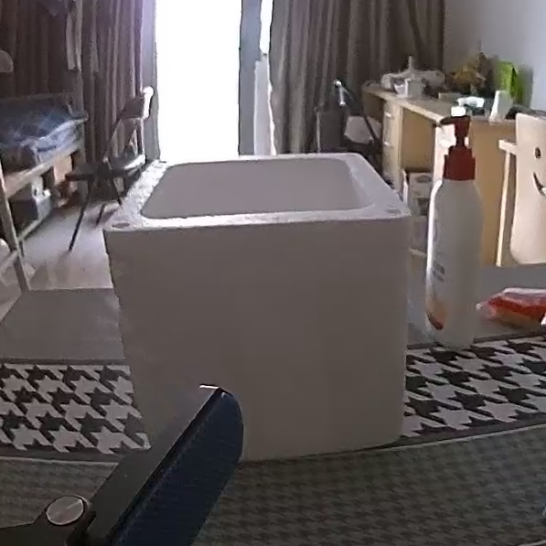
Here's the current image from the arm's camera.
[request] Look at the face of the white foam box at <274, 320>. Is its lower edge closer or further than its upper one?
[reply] Further
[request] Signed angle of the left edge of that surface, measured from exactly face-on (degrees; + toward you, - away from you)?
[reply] 3
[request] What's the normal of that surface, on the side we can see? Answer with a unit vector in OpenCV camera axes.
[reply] (0.04, 0.40, -0.92)
